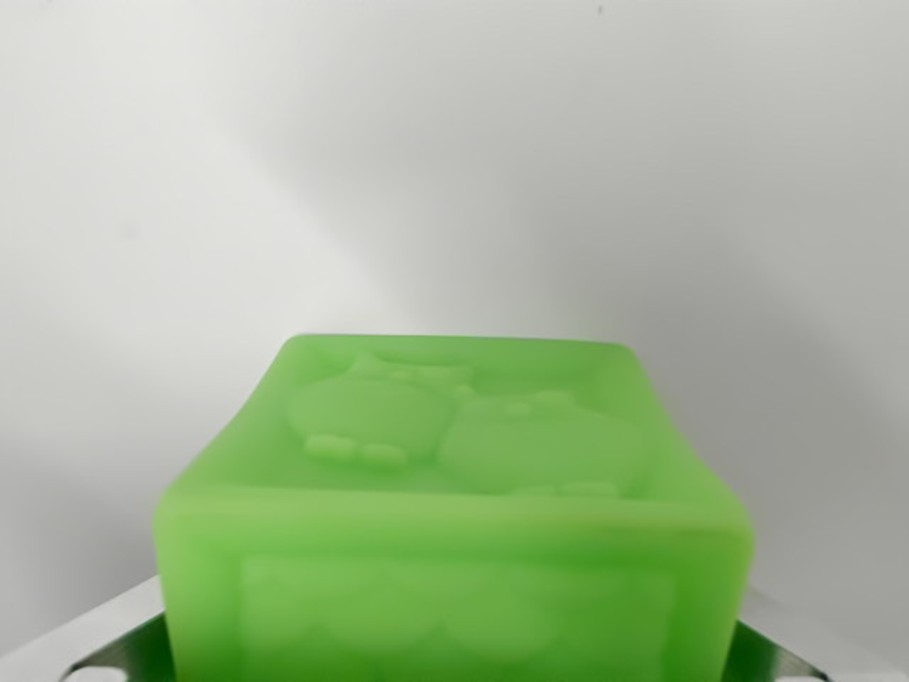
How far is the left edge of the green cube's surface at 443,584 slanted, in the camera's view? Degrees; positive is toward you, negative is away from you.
-2
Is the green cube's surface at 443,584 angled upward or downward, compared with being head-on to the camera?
Down
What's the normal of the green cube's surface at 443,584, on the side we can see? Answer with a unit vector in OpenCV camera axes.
(-0.01, 0.39, -0.92)
